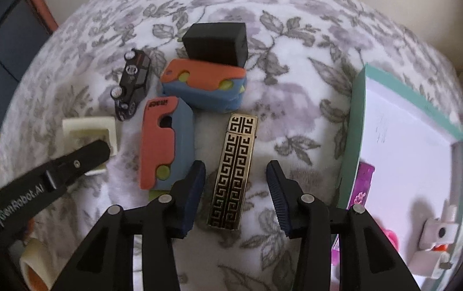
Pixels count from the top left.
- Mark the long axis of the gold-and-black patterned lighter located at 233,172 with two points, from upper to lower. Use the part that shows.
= 244,113 and 222,229
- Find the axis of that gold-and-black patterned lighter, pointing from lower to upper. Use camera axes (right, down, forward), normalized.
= x=0.19, y=-0.95, z=0.24
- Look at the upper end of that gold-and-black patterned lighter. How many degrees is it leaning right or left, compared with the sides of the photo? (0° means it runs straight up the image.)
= right by 11°
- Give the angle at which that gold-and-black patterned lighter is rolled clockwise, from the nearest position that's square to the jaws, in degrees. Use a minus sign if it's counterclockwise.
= 13
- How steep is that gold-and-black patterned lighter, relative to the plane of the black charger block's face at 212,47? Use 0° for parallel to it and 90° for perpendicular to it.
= 73°
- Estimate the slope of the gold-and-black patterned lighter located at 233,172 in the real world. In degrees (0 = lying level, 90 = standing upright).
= 1°
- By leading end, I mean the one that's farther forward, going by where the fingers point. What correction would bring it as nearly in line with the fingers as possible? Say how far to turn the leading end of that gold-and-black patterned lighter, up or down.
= turn it down by 52°
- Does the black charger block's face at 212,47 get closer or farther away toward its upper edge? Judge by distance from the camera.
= closer
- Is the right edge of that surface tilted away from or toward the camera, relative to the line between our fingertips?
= toward
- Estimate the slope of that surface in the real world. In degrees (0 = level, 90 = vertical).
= 77°
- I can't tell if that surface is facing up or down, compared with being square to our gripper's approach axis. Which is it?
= down
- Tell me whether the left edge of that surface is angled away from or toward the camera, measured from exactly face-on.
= away
